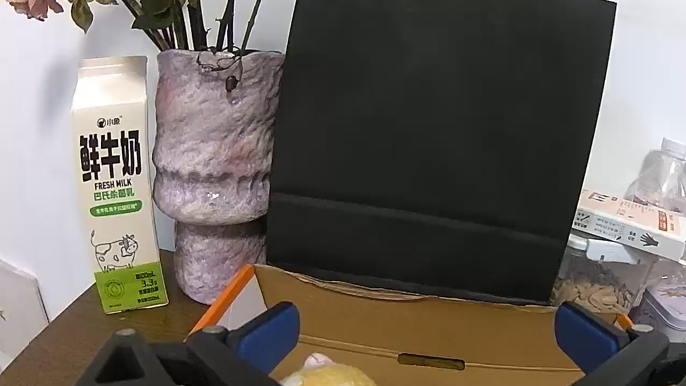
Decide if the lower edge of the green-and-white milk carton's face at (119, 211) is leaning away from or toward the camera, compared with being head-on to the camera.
Away from the camera
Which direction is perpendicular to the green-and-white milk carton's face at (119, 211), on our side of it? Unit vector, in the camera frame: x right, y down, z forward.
[0.47, 0.30, -0.83]
